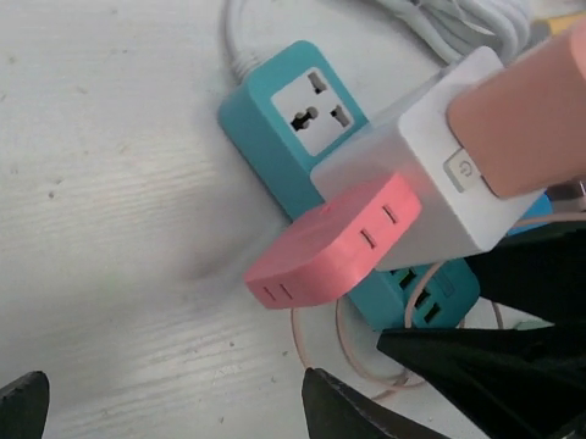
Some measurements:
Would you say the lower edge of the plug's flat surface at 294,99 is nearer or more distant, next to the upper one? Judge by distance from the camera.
nearer
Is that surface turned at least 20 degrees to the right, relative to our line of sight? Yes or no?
yes
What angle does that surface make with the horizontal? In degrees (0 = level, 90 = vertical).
12 degrees
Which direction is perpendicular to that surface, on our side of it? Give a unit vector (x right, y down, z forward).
(0.46, -0.27, -0.84)
